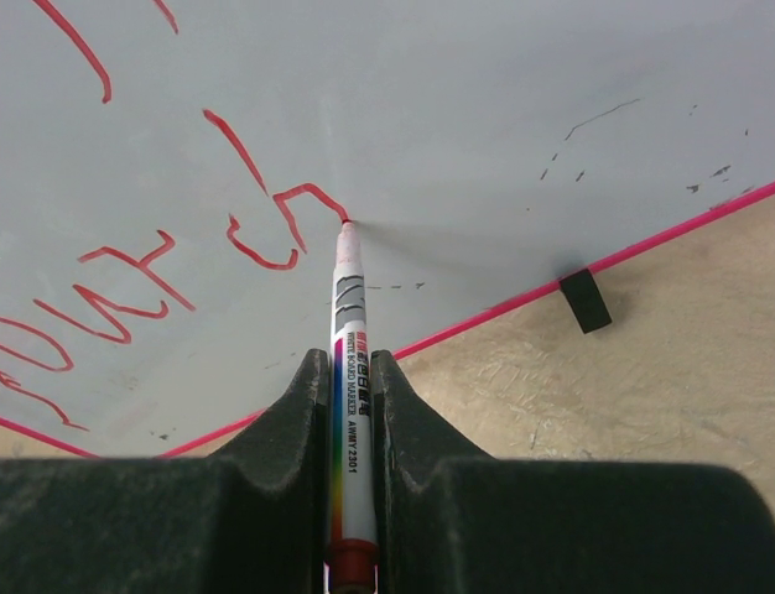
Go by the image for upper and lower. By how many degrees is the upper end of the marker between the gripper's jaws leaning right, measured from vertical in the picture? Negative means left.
-1
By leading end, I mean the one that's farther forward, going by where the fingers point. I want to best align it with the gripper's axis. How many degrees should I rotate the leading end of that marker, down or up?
Turn it up by 15°
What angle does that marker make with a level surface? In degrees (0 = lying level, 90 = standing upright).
36°
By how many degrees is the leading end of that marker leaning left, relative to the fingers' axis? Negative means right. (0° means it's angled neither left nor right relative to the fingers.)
1
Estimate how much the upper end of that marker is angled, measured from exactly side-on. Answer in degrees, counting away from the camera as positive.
56
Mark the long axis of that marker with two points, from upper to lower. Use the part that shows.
column 345, row 222 and column 353, row 593
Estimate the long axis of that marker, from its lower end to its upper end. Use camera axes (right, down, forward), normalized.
(-0.07, -0.51, 0.85)
